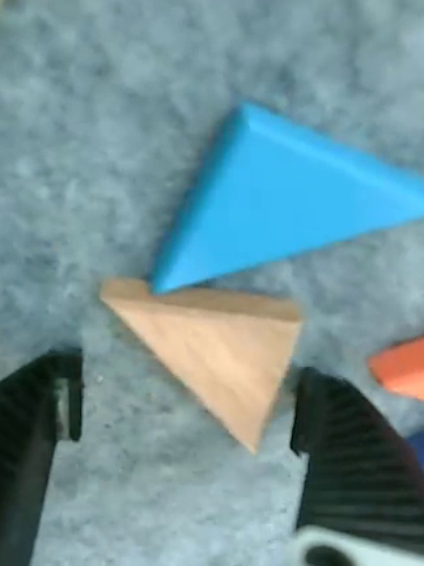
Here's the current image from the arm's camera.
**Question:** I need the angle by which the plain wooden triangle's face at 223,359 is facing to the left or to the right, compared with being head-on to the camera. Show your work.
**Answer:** Normal (right, down, forward): x=0.09, y=0.54, z=-0.84
Result: To the right by 7 deg

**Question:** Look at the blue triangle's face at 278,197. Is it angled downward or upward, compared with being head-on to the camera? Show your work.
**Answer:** Normal (right, down, forward): x=0.07, y=0.57, z=-0.82
Result: Downward

